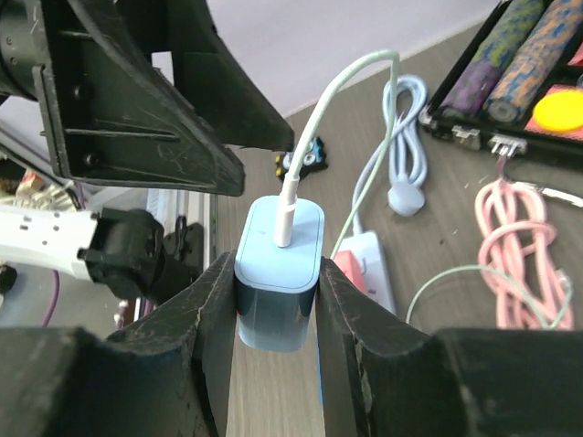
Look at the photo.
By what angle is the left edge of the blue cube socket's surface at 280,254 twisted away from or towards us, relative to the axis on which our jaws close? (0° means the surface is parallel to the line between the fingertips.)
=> away from us by 1°
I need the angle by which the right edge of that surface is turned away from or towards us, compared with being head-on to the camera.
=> towards us by 1°
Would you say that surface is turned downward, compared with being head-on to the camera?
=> no
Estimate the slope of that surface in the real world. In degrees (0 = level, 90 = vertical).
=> 27°
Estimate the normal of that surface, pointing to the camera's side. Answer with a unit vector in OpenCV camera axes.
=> (0.01, -0.58, -0.81)
